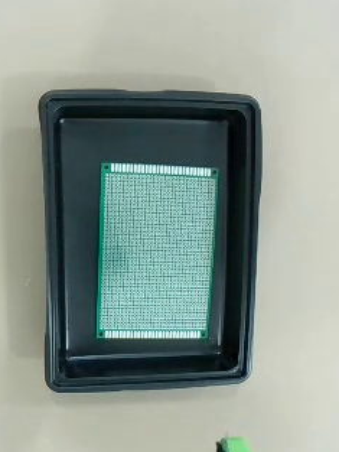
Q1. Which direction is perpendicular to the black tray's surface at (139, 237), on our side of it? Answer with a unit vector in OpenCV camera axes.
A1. [0.22, 0.10, -0.97]

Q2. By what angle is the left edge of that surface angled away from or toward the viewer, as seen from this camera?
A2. toward by 9 deg

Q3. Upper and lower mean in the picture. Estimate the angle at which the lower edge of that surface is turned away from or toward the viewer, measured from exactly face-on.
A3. away by 7 deg

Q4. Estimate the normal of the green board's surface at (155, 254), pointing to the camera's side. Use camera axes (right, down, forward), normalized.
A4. [0.21, 0.09, -0.97]

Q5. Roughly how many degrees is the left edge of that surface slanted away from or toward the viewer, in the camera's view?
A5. toward by 11 deg

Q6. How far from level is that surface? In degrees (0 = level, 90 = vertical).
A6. 0 deg

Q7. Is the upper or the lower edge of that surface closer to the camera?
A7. upper

